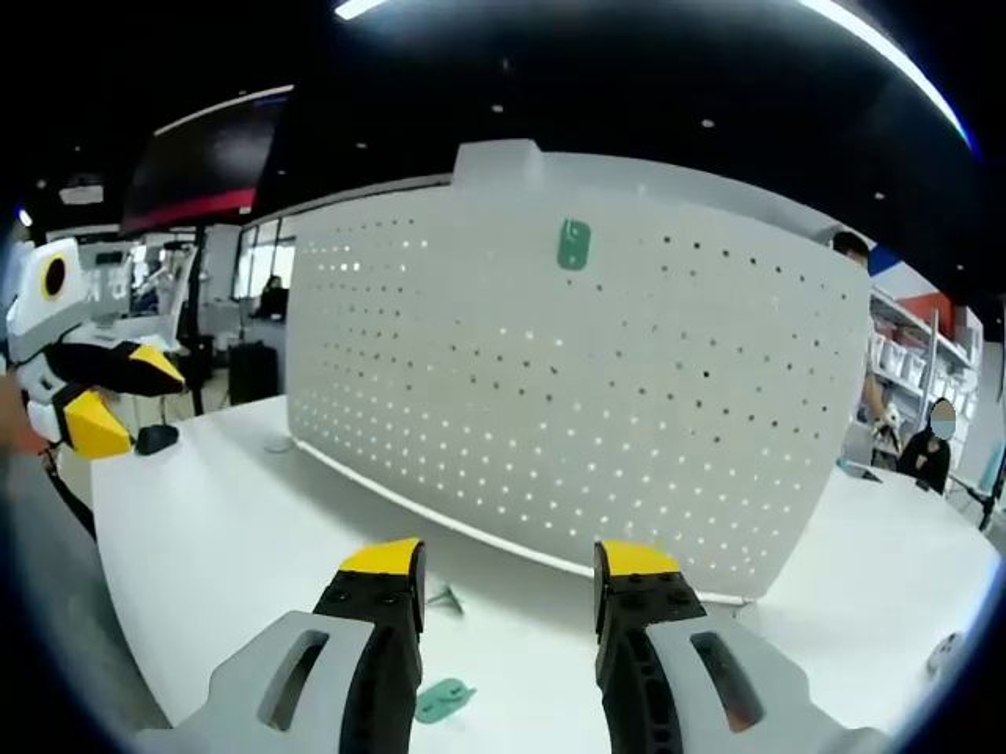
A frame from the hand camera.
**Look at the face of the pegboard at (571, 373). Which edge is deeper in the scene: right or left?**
Left.

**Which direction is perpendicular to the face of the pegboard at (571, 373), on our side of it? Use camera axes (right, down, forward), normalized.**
x=-0.39, y=0.14, z=-0.91

